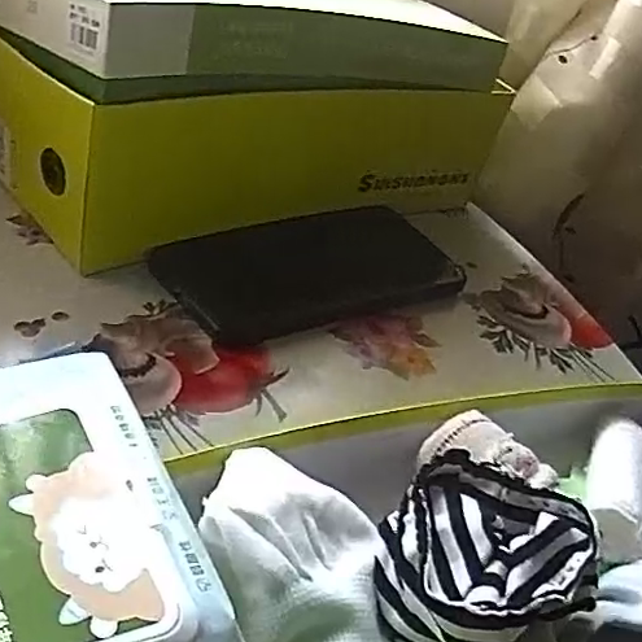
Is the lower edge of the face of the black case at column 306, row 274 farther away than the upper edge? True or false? False.
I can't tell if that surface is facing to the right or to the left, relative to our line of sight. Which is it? To the right.
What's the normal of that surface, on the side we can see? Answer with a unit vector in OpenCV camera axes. x=0.27, y=-0.73, z=-0.63
